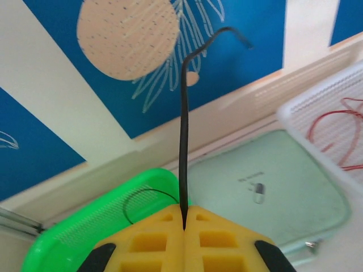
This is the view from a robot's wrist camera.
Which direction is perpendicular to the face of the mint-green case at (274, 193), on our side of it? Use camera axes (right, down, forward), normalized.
(-0.30, -0.57, -0.76)
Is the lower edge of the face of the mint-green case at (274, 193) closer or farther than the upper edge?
Closer
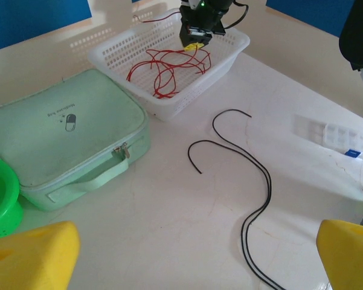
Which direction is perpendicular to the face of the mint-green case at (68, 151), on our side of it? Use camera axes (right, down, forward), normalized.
(0.03, -0.57, -0.82)
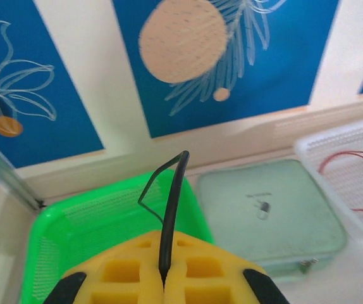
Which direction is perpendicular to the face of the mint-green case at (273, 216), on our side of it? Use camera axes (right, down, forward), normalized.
(-0.12, -0.66, -0.74)
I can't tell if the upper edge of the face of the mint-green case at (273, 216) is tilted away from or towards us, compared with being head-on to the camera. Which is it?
Away
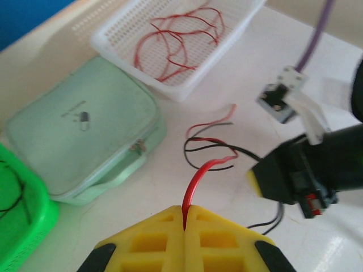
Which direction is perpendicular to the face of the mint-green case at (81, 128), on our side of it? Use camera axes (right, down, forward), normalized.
(-0.09, -0.40, -0.91)
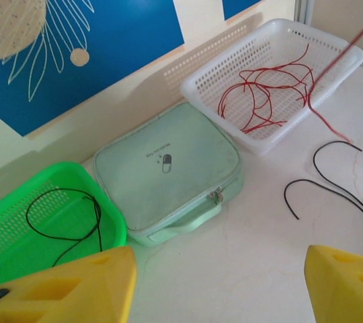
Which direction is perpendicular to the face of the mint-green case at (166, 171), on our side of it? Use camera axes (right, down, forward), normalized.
(-0.24, -0.52, -0.82)
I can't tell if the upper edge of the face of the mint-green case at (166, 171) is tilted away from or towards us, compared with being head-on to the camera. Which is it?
Away
